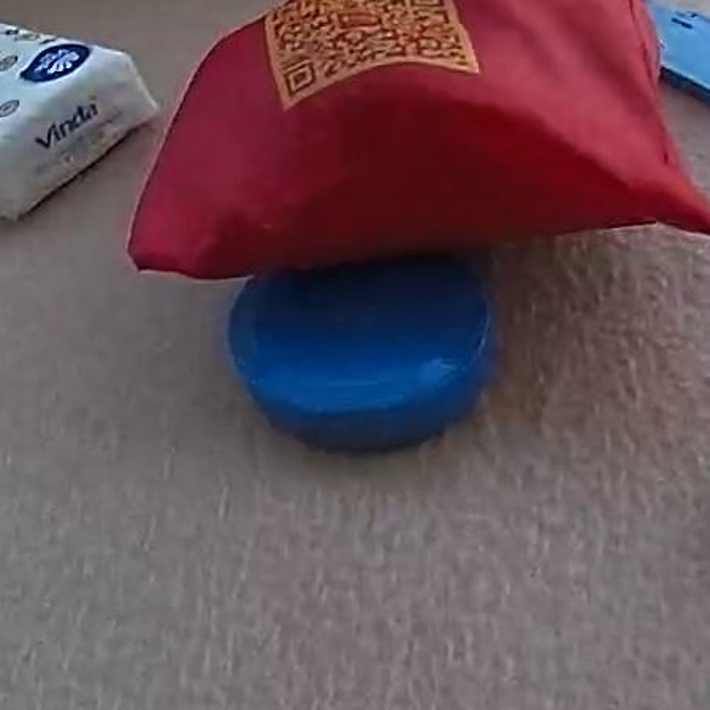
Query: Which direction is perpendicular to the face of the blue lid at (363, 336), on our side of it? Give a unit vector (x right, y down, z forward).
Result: [-0.18, -0.63, -0.76]
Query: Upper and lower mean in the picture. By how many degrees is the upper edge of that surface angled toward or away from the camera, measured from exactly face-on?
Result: 41° away
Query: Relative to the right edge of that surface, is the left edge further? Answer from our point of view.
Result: Yes
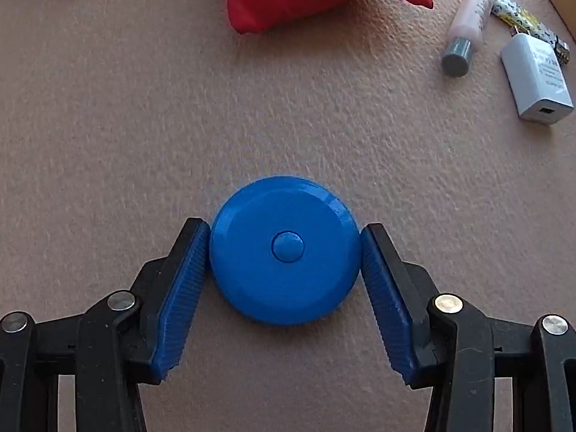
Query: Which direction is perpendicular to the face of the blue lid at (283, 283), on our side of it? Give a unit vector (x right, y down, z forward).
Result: [0.06, -0.09, -0.99]
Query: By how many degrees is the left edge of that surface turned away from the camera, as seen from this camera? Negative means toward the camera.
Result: -3
